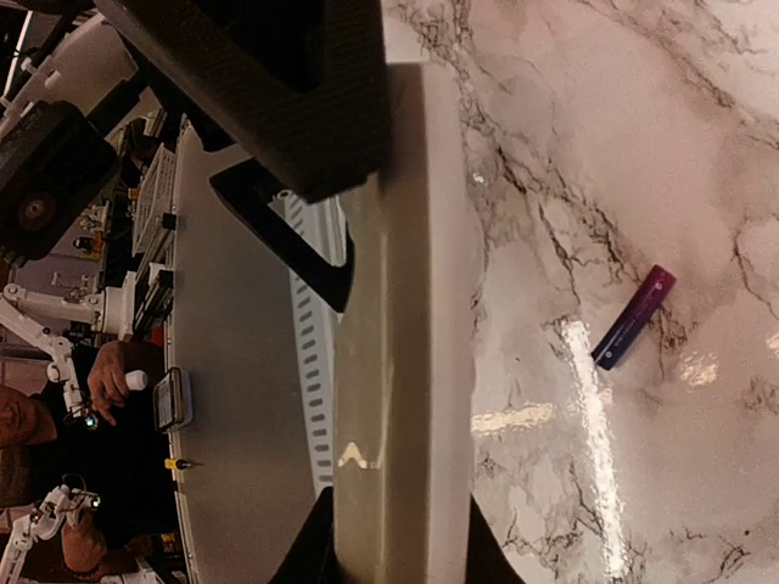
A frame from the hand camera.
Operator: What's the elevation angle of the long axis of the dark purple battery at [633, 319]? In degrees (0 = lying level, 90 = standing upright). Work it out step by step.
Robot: Ends: upper [667, 271]; lower [597, 365]
Axis, lower to upper (right, down, forward): x=0.47, y=-0.80, z=-0.38
Up: x=-0.73, y=-0.11, z=-0.68
Result: 0 degrees
